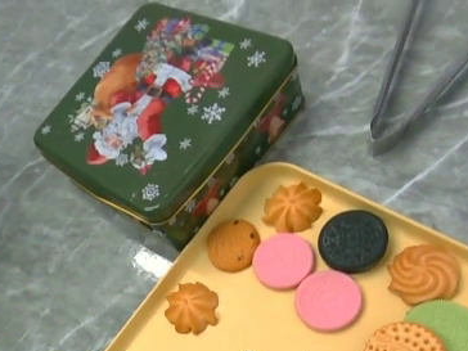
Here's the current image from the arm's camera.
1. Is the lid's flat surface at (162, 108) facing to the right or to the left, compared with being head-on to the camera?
left
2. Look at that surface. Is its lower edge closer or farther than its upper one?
closer
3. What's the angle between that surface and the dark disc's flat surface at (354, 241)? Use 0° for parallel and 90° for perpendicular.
4°
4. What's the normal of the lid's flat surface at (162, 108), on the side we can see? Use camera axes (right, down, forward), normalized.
(-0.25, -0.55, -0.80)
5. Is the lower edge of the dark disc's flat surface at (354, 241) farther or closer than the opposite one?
closer
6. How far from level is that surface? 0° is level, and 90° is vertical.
2°
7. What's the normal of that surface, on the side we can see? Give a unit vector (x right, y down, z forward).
(-0.30, -0.49, -0.82)
